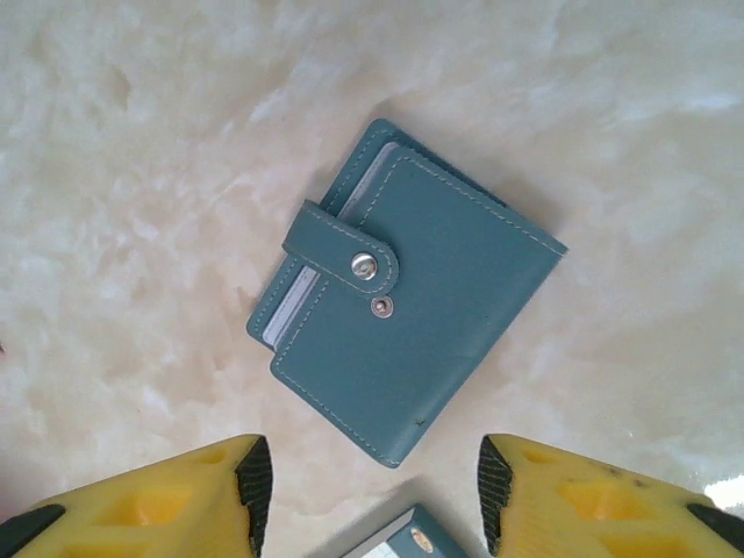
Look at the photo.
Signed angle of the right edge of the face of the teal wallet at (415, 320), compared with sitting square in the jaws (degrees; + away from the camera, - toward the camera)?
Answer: -21
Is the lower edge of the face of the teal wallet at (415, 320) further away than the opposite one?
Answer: Yes
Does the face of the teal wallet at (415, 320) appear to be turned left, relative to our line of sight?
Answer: Yes
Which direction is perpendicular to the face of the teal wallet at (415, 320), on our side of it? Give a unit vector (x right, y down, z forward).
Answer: (-0.35, 0.11, -0.93)
